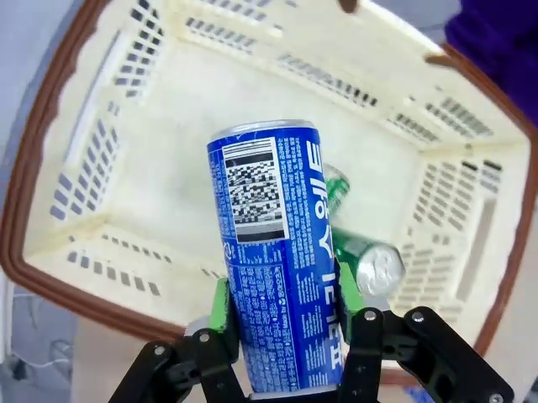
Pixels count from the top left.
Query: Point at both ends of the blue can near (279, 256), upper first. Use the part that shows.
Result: (262, 122) and (297, 390)
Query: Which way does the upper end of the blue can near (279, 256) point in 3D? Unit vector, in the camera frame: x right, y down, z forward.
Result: [-0.13, -0.99, -0.01]
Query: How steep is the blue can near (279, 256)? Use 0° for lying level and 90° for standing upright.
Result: 4 deg
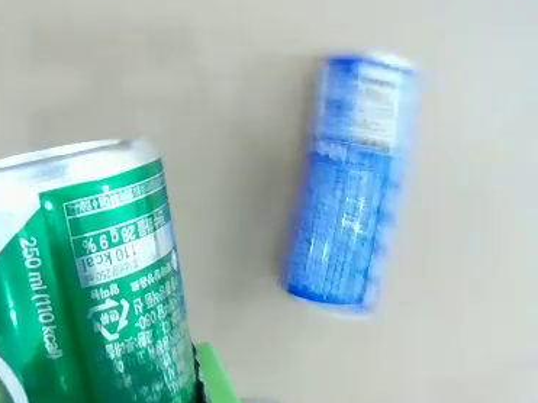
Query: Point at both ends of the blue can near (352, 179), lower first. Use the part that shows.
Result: (324, 306) and (370, 51)
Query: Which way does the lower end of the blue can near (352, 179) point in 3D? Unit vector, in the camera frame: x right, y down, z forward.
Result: [-0.18, 0.97, 0.13]
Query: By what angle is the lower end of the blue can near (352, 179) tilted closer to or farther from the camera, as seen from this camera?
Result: 4 deg farther
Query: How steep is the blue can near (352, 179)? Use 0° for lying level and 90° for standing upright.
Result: 1 deg
